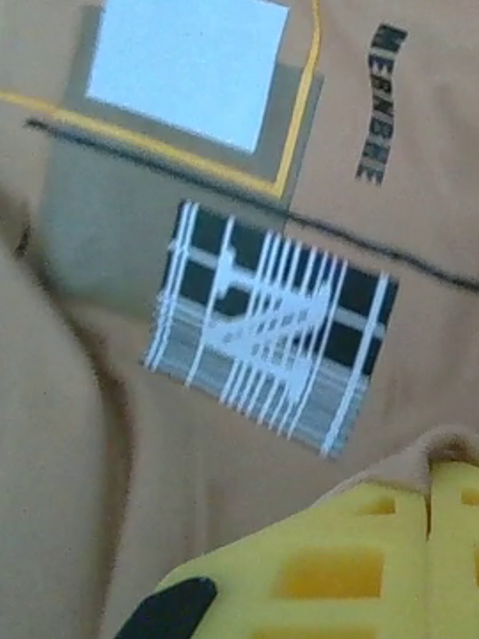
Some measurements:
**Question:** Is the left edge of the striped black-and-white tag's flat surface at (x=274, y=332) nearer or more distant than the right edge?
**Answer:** More distant

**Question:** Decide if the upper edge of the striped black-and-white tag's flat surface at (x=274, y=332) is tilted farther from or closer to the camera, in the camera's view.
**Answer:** Closer to the camera

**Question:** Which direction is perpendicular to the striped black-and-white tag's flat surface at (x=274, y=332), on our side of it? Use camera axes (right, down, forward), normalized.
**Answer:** [-0.54, 0.23, -0.81]

